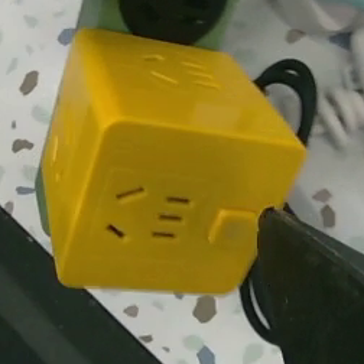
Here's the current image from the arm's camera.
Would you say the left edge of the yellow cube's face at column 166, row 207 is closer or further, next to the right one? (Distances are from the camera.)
closer
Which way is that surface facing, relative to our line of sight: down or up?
down
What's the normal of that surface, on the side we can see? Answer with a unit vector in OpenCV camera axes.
x=0.26, y=0.62, z=-0.74
